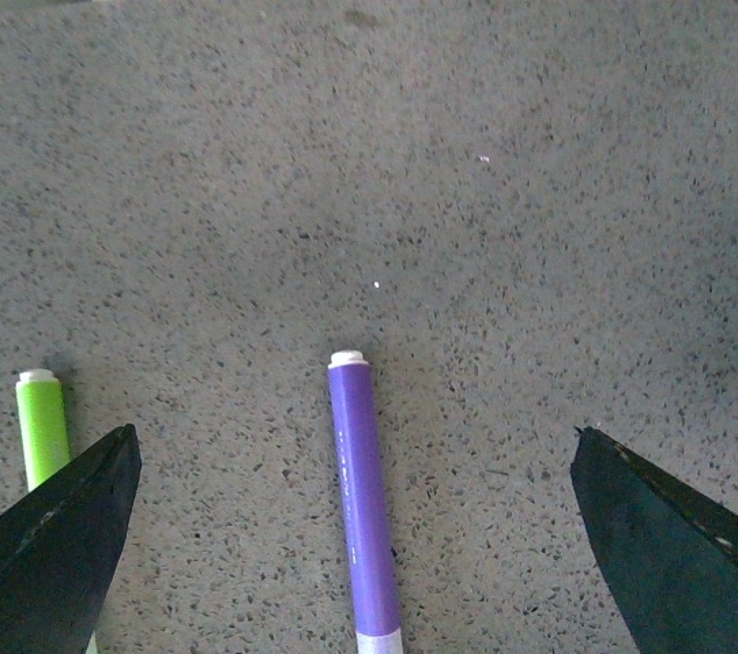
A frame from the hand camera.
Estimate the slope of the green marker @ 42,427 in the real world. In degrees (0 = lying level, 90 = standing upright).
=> 1°.
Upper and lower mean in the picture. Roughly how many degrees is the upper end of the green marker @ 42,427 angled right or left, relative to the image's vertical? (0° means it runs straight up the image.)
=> 5° left.
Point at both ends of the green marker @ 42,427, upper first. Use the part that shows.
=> 36,369 and 47,486
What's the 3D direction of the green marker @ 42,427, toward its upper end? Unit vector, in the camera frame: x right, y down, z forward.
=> [-0.22, -0.95, 0.20]
